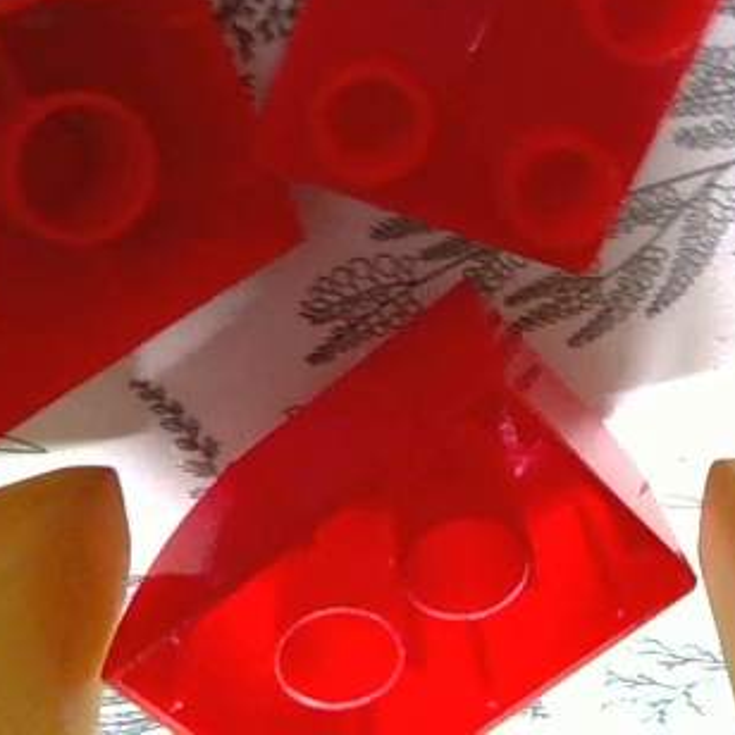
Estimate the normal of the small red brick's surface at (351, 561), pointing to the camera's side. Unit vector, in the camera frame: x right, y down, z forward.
x=0.06, y=0.45, z=-0.89
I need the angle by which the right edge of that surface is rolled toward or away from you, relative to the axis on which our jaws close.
6 degrees away
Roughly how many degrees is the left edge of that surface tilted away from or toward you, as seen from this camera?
4 degrees toward
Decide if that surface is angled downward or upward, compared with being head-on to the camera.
down
